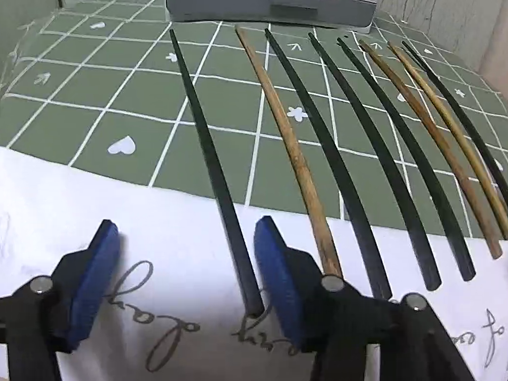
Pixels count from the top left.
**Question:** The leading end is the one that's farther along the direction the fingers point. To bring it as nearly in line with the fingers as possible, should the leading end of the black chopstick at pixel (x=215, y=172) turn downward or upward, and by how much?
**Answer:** turn it down by 31 degrees

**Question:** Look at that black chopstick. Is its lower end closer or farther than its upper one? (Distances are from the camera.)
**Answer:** closer

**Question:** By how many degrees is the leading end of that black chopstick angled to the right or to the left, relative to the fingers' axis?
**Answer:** left by 11 degrees

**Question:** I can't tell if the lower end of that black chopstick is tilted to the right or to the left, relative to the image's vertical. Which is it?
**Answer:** right

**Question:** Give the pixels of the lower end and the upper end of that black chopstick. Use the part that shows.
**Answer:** (x=257, y=317) and (x=170, y=29)

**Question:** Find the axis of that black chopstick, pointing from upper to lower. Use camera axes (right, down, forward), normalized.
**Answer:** [0.30, 0.79, -0.53]

